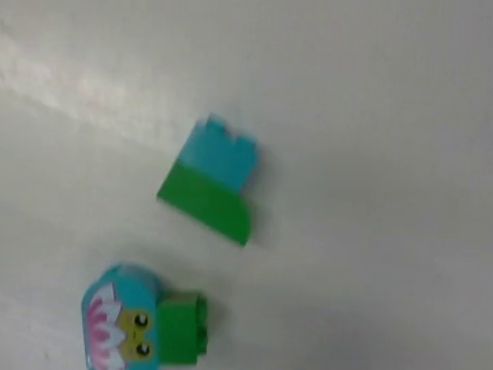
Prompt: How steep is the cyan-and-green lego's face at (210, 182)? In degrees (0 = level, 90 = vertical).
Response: 2°

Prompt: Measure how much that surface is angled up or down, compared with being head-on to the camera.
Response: down by 1°

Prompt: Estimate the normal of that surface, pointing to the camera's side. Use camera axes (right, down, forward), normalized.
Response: x=0.04, y=0.02, z=-1.00

